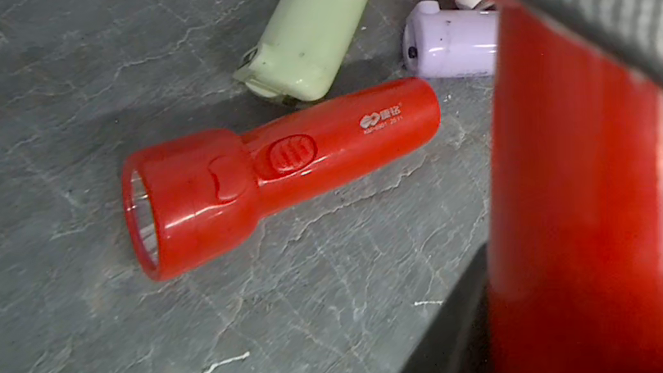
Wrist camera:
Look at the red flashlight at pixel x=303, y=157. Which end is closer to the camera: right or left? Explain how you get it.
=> Ends: left x=130, y=235; right x=436, y=96
Axis, right to left (right, down, forward): [-0.83, 0.36, -0.43]
Result: Left
